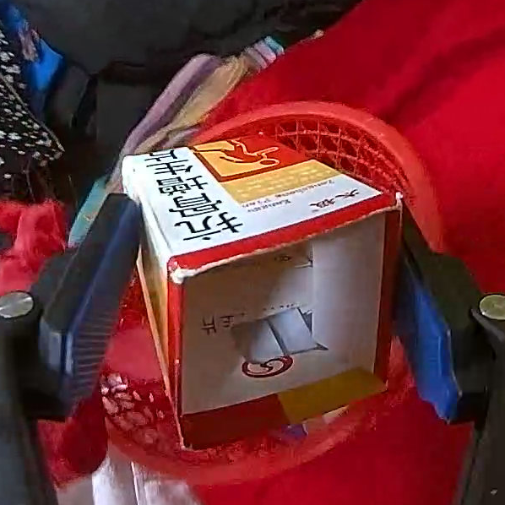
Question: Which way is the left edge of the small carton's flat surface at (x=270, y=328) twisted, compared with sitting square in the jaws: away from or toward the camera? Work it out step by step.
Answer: Normal (right, down, forward): [0.21, 0.53, -0.82]
Line between the fingertips: [1.00, 0.00, 0.01]
Result: toward

